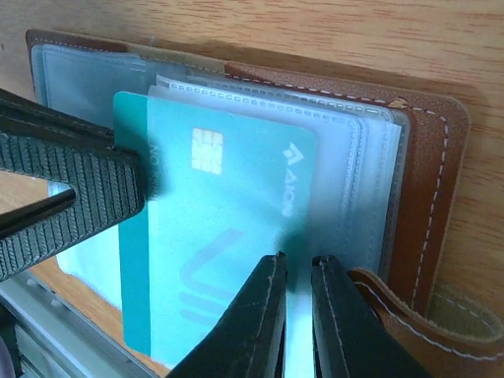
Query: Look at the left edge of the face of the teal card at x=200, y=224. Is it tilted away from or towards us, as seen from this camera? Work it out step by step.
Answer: Normal (right, down, forward): x=-0.48, y=0.34, z=-0.81
Result: Away from us
